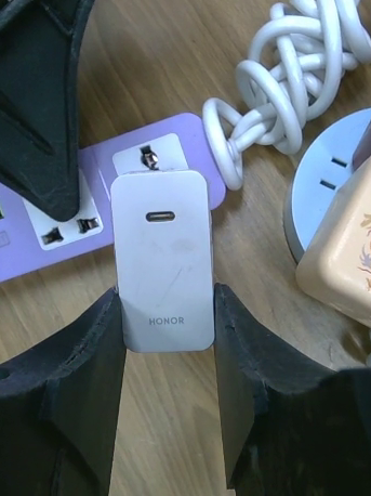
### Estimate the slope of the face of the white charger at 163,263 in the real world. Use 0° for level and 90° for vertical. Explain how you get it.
Normal (right, down, forward): x=0.01, y=0.18, z=-0.98
Up: x=-0.12, y=-0.12, z=-0.99
Result: 19°

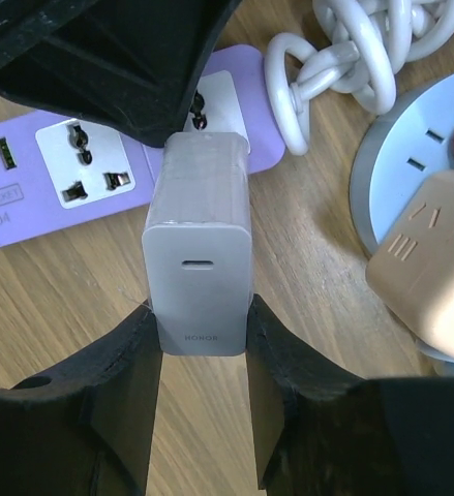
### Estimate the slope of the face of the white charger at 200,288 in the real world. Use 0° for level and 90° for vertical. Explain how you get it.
Normal (right, down, forward): x=-0.05, y=0.59, z=-0.81
Up: x=0.00, y=0.27, z=-0.96
Result: 20°

